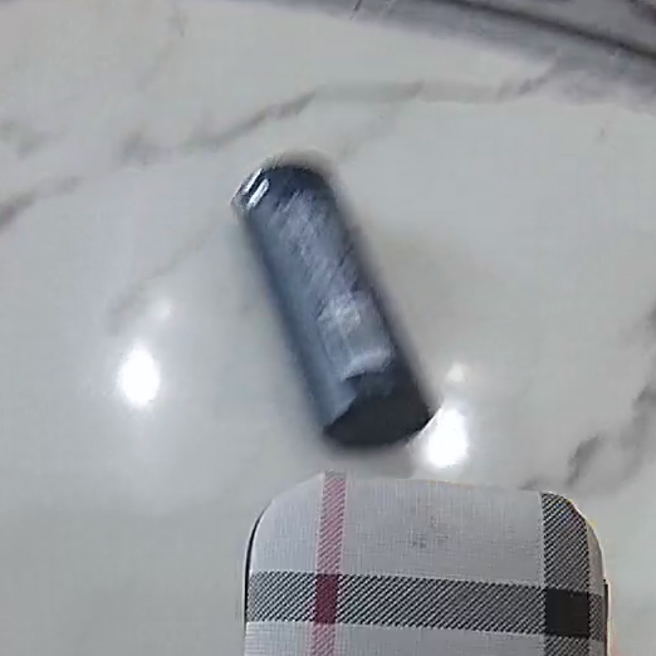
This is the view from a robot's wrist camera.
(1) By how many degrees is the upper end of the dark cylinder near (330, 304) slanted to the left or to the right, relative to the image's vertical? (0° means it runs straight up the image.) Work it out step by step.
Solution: Ends: upper (275, 160); lower (385, 450)
Result: 21° to the left
